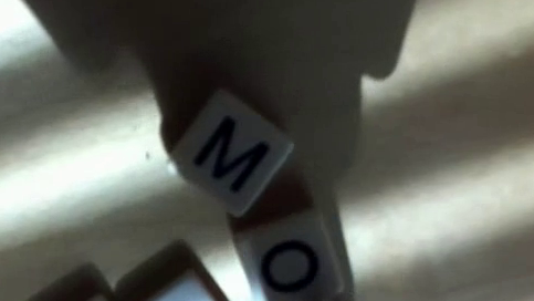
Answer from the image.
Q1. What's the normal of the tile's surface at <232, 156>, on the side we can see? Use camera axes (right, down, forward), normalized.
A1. (0.09, 0.14, -0.99)

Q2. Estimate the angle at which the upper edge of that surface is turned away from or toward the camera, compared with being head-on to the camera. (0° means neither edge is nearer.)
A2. 8° toward the camera

